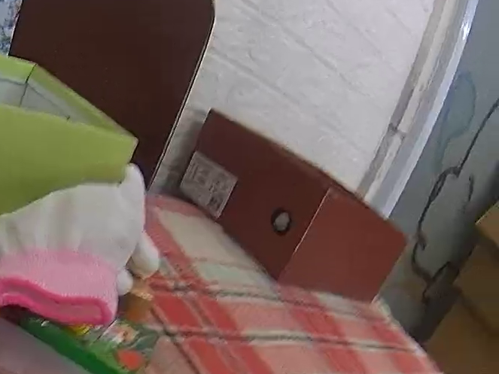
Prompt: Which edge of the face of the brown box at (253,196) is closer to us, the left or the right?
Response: Right.

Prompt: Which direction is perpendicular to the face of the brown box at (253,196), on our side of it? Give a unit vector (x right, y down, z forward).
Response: x=-0.55, y=-0.17, z=-0.82

